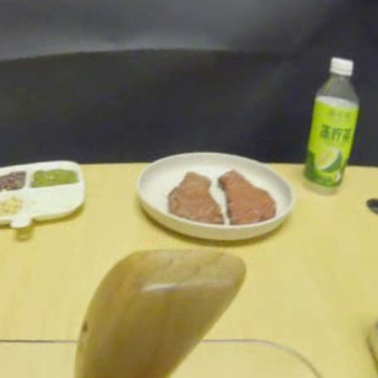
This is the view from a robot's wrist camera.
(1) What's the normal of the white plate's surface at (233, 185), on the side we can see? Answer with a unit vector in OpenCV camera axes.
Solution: [0.03, -0.86, -0.51]
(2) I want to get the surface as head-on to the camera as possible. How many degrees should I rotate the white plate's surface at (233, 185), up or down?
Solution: turn it down by 60°
